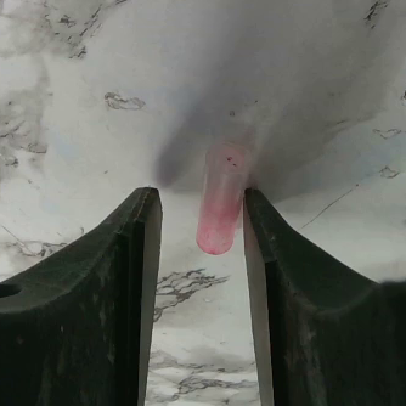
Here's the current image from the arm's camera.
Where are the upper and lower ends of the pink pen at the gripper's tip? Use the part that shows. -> (x=231, y=143) and (x=213, y=254)
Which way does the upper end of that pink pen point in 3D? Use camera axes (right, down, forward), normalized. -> (0.08, -0.67, -0.74)
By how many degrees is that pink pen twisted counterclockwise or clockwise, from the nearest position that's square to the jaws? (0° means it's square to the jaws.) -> 7° CW
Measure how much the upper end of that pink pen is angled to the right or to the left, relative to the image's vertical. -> 9° right
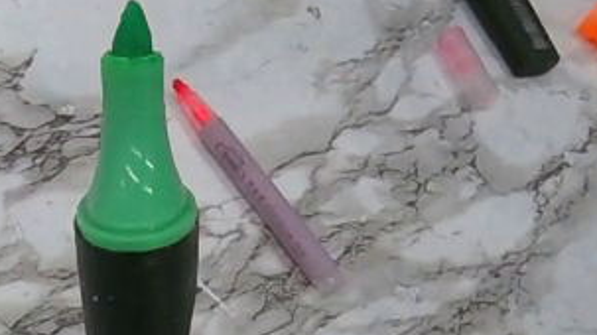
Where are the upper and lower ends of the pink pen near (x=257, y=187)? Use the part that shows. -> (x=175, y=80) and (x=335, y=289)
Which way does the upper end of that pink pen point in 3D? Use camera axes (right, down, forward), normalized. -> (-0.60, -0.73, 0.34)
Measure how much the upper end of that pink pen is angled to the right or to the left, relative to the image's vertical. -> 38° left
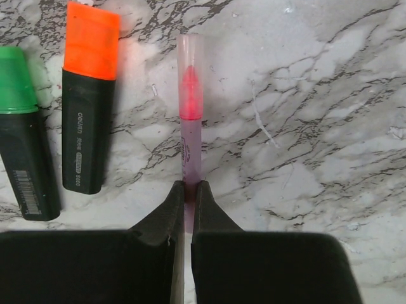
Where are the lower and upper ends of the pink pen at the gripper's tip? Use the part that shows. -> (x=192, y=202) and (x=190, y=34)
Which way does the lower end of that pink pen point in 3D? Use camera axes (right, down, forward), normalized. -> (-0.01, 0.93, 0.36)
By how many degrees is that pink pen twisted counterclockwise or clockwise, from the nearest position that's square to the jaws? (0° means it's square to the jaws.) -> 1° CW
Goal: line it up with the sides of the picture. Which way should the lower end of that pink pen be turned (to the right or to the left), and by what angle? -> 0°
